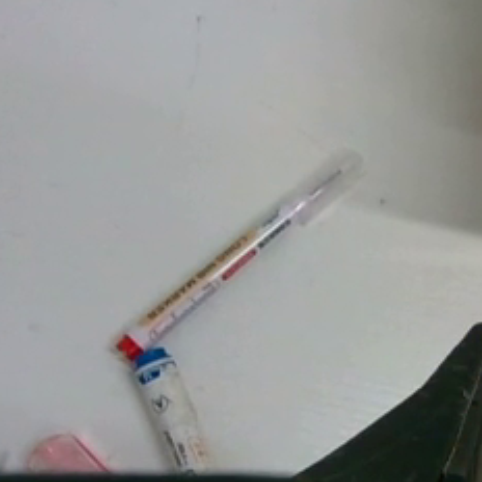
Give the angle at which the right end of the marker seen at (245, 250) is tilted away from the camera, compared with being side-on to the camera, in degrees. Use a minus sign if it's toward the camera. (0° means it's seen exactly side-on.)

17

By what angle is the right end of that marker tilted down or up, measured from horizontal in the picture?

up by 39°

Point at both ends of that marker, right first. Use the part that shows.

(359, 158) and (120, 351)

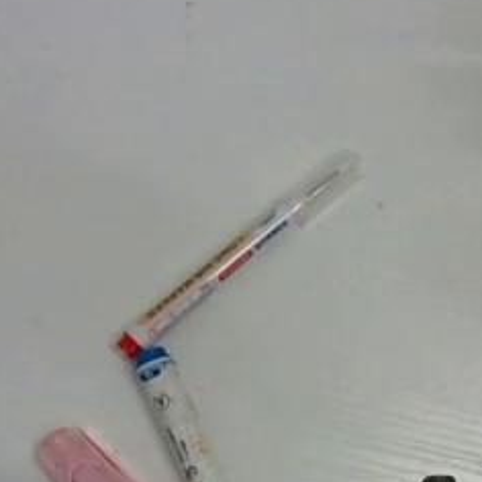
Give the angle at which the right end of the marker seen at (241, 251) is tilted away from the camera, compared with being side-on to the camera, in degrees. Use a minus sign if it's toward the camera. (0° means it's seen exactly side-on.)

17

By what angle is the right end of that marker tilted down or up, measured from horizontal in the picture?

up by 39°

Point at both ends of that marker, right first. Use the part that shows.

(359, 158) and (120, 349)

